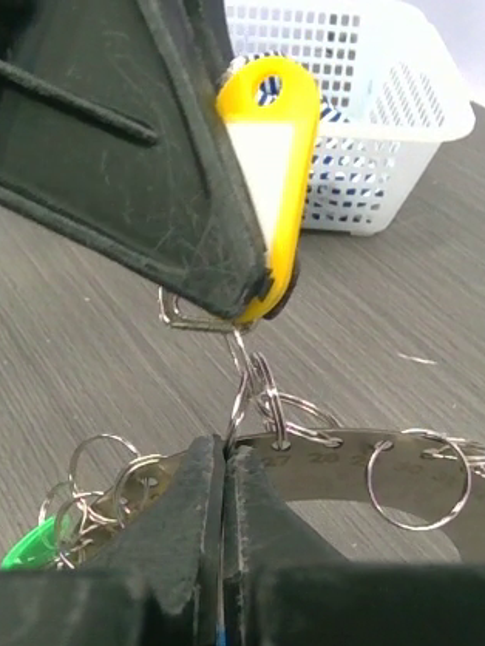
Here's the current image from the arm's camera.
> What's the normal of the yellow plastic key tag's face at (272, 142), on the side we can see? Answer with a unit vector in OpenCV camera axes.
[-0.39, -0.09, -0.92]
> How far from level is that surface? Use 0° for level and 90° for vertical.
49°.
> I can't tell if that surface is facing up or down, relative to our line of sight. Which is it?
Up.
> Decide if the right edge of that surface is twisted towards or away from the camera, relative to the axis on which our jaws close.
Towards.
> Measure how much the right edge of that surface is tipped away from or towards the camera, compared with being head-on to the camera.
22° towards.
